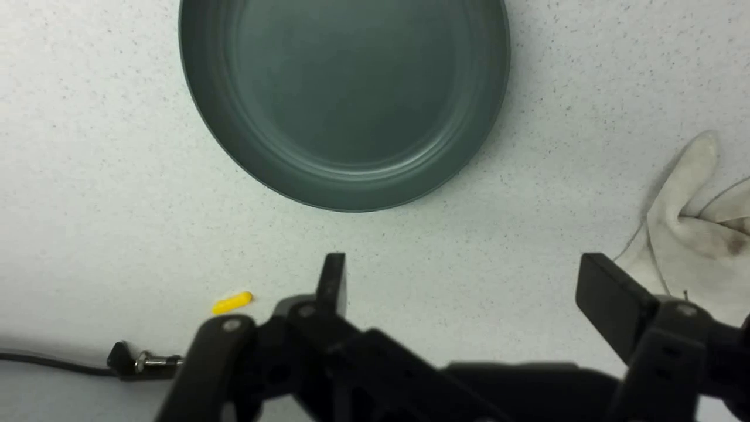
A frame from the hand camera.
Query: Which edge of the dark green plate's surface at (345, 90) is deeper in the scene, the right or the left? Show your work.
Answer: Normal (right, down, forward): [-0.11, 0.52, -0.84]
Result: The left edge
